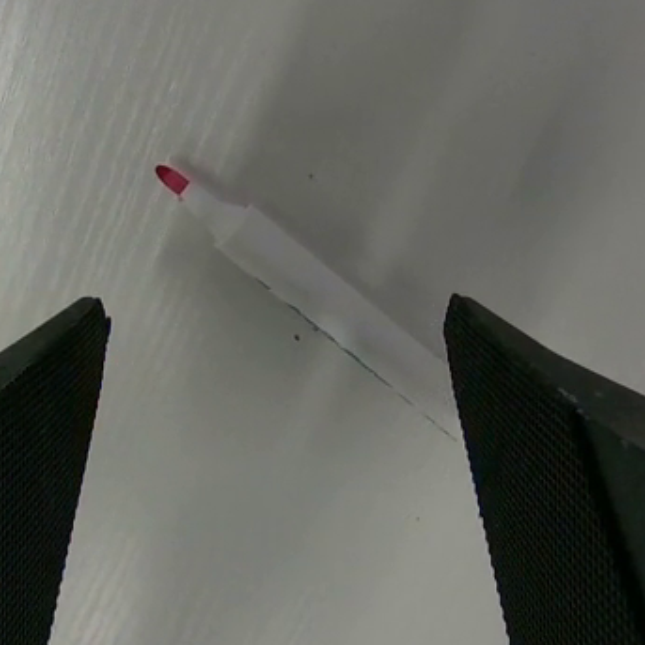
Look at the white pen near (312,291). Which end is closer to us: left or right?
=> left
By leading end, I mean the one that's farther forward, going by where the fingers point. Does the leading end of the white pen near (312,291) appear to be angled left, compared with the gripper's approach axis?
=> yep
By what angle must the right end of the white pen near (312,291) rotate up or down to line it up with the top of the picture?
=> turn it up by 39°
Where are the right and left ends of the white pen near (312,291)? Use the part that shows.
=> (474,421) and (158,166)
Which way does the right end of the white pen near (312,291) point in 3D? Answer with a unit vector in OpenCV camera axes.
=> [0.74, 0.58, 0.34]
